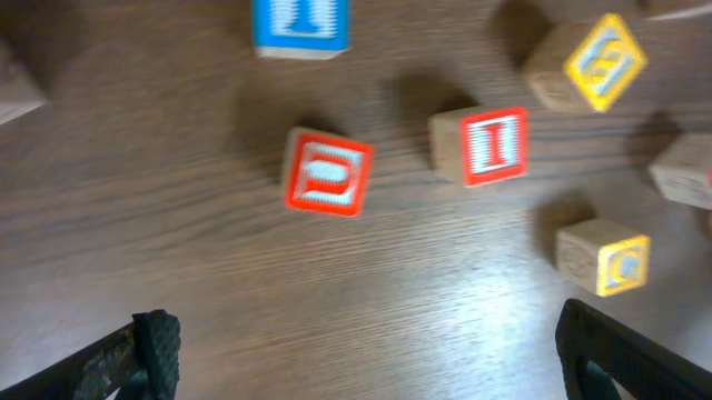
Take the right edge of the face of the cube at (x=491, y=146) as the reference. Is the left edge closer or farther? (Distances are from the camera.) Closer
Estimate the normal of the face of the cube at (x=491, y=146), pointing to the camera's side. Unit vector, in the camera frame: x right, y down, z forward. [0.21, 0.24, -0.95]
